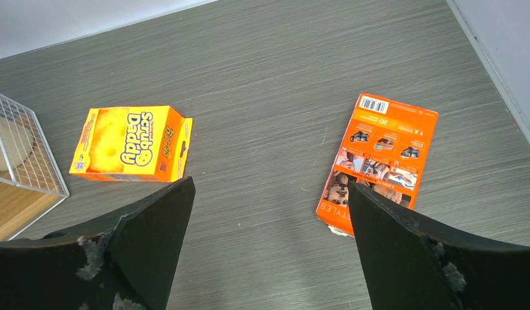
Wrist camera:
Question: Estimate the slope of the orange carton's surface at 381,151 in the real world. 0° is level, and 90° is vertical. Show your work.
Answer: Normal (right, down, forward): [-0.19, -0.34, -0.92]
Up: [-0.19, -0.35, -0.92]
Result: 1 degree

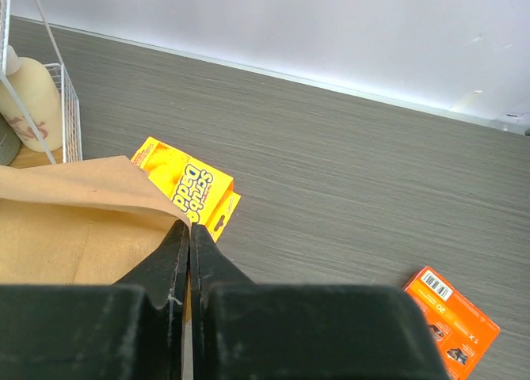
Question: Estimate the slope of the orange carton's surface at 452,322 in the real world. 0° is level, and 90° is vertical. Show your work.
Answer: Normal (right, down, forward): [0.19, -0.43, -0.89]
Up: [0.20, -0.43, -0.88]
Result: 1 degree

